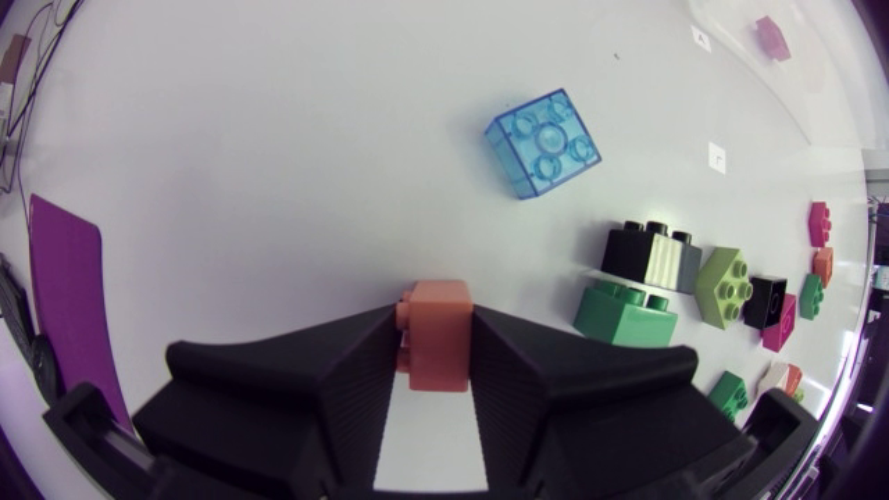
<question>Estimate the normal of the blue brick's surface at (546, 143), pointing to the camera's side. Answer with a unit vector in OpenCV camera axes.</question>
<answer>(0.06, 0.10, -0.99)</answer>
